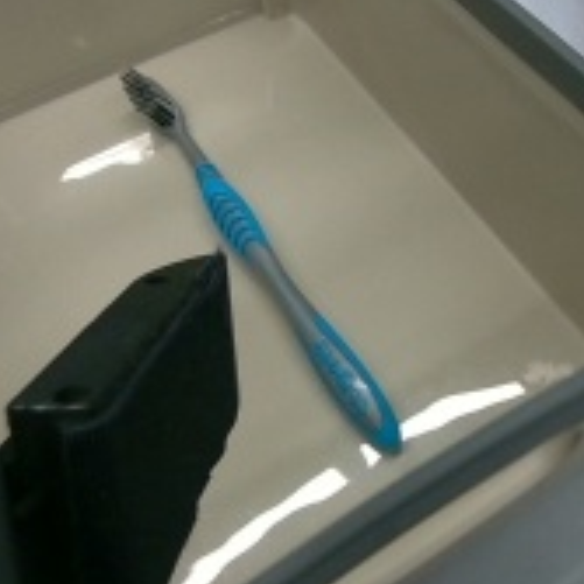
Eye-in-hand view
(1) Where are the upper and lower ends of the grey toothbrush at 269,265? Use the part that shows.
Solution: 134,67 and 396,452
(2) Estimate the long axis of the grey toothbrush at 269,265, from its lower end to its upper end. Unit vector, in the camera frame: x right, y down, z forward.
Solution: [-0.47, -0.70, 0.54]
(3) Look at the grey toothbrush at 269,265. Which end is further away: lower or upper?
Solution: the upper end
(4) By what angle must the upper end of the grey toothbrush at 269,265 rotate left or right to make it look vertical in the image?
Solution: turn it 34° right
